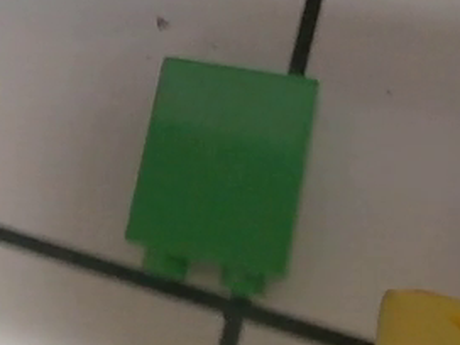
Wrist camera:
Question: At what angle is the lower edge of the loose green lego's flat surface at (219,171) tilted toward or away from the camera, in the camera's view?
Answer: 8° toward

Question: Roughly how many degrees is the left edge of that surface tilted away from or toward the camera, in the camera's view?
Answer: 7° away

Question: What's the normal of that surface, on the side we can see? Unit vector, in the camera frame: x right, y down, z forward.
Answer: [-0.11, -0.13, -0.98]

